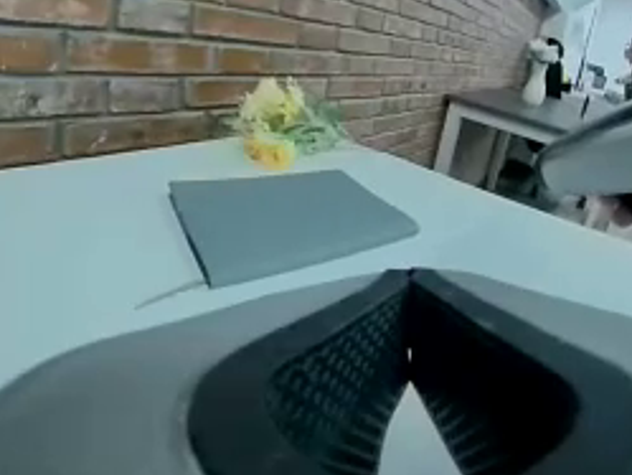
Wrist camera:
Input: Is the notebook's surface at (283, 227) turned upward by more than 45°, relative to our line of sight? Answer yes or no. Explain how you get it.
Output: Normal (right, down, forward): [0.16, -0.81, -0.56]
Result: Yes.
